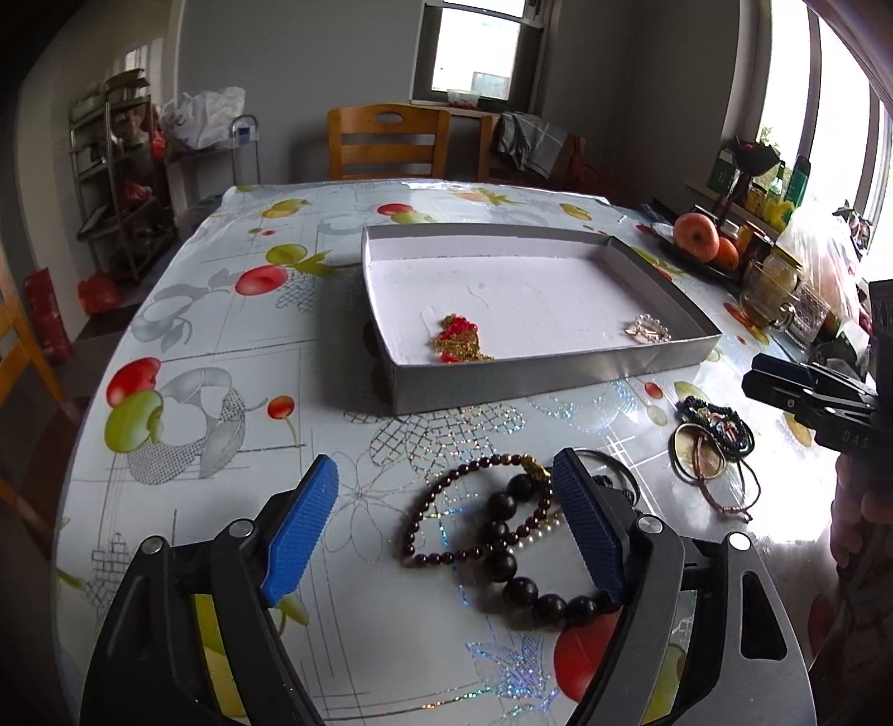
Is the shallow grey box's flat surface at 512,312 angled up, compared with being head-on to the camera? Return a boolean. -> True
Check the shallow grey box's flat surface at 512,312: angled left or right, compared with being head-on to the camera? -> Right
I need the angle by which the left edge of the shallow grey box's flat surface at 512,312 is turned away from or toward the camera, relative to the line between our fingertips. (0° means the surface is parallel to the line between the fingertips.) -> Toward the camera by 6 degrees
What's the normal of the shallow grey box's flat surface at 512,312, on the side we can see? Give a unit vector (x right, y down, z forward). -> x=0.11, y=-0.72, z=-0.68
